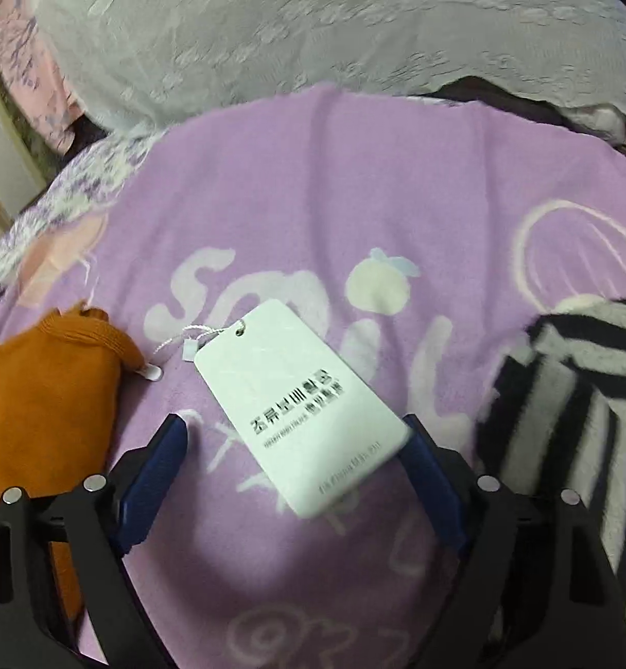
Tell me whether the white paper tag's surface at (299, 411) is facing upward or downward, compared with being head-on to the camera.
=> Upward.
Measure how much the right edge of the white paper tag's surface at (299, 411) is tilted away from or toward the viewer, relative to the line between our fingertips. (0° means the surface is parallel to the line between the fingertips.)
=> 12 degrees toward the viewer.
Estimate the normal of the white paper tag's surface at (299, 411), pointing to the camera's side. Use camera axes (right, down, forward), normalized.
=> (-0.14, -0.56, -0.82)
